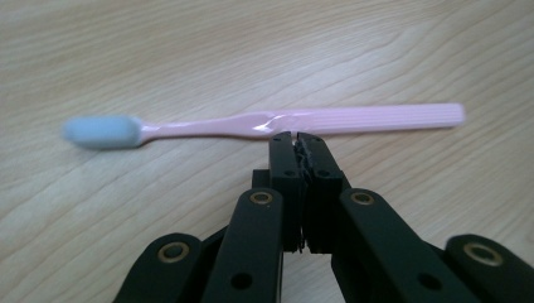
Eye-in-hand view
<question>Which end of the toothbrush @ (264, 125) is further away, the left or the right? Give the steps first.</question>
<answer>Ends: left (63, 136); right (464, 114)
Axis, right to left (right, down, forward): [-0.98, 0.07, -0.19]
Result: the right end</answer>
